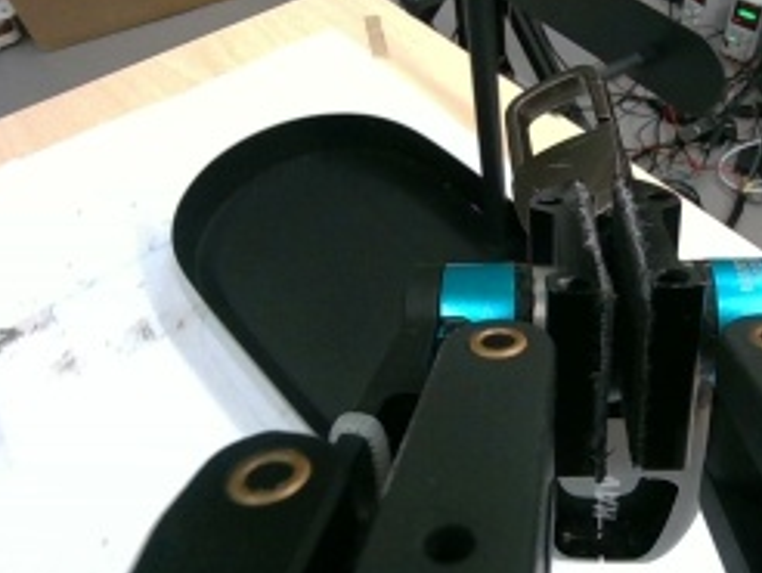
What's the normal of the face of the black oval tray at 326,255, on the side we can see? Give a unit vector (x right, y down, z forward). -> x=-0.19, y=-0.60, z=-0.77
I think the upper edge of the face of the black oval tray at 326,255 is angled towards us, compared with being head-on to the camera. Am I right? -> No.
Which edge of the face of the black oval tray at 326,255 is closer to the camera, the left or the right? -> Right.
